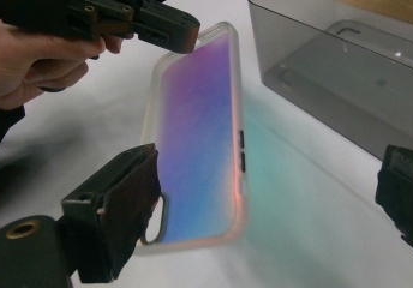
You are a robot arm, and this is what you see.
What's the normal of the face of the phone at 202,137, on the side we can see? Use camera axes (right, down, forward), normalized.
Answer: (-0.63, -0.42, -0.65)
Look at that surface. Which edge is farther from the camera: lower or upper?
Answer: Upper
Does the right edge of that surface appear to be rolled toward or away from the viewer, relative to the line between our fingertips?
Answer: Toward
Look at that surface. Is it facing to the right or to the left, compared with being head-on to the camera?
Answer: Left
